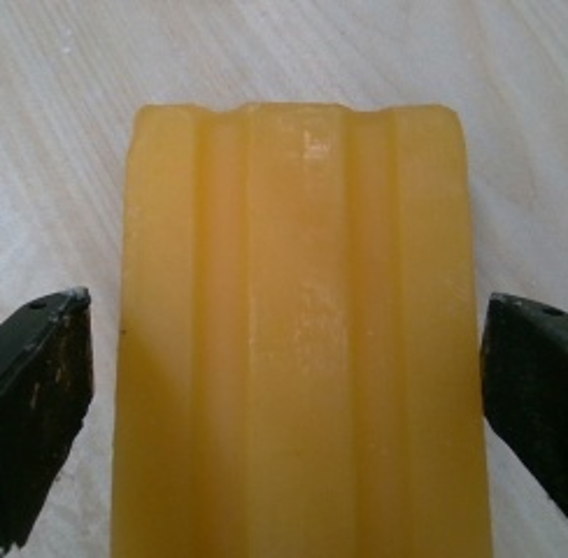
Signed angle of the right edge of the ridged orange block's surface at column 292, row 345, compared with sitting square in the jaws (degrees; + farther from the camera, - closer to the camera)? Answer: 1
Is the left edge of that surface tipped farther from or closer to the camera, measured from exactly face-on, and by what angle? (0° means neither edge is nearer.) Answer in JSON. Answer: {"direction": "closer", "degrees": 8}
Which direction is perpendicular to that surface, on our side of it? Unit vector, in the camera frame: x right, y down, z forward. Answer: (0.12, -0.14, -0.98)
